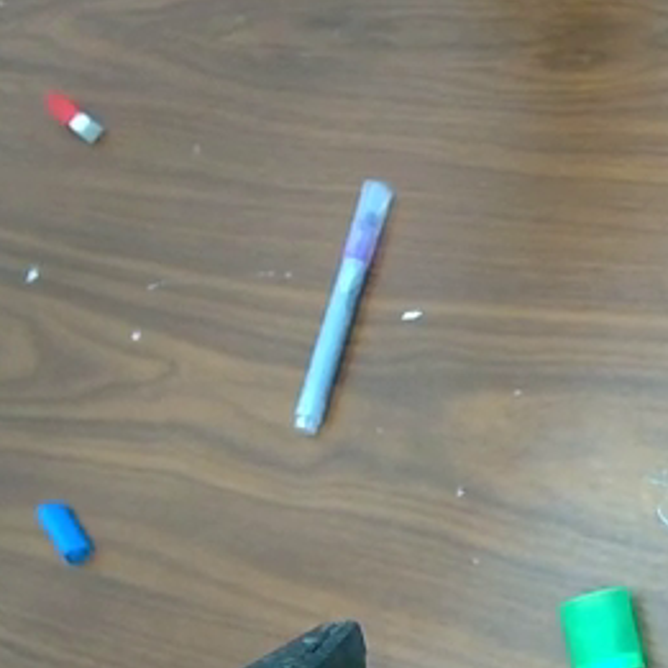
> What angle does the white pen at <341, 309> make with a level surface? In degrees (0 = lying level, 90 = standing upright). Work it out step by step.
Ends: lower <304, 432>; upper <380, 182>
Axis, upper to lower (right, down, forward): x=-0.29, y=0.91, z=-0.30
Up: x=-0.53, y=-0.42, z=-0.74
Result: 0°
